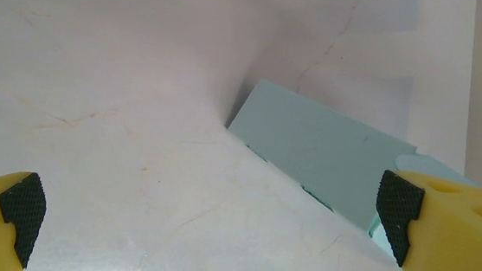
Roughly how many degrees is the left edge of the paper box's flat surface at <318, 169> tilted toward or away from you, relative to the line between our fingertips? 39° away from me.
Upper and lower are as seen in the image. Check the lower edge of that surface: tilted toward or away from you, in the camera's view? Toward me.
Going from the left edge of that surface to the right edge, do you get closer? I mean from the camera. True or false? True.
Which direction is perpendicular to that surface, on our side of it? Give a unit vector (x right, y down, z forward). x=-0.59, y=-0.41, z=-0.70
